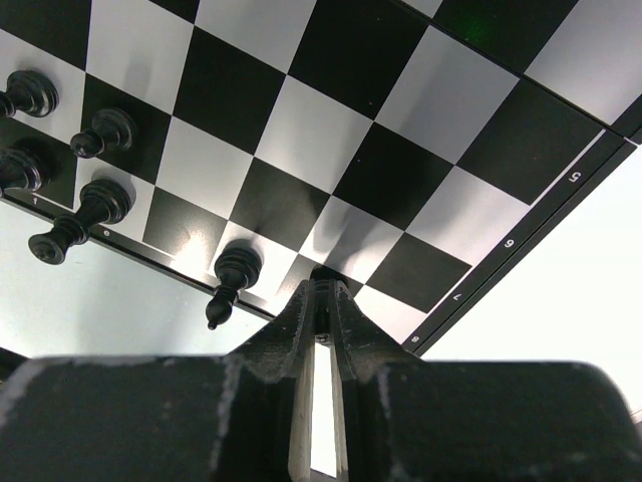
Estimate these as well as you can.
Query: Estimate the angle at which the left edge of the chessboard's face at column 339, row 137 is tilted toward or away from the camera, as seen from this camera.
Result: Away by 7°.
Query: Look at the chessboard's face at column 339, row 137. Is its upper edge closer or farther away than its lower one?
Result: Closer.
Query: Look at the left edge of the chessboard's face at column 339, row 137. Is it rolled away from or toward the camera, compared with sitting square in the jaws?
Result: Away.
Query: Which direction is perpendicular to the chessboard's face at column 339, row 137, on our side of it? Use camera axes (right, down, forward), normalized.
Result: (-0.15, 0.56, -0.81)
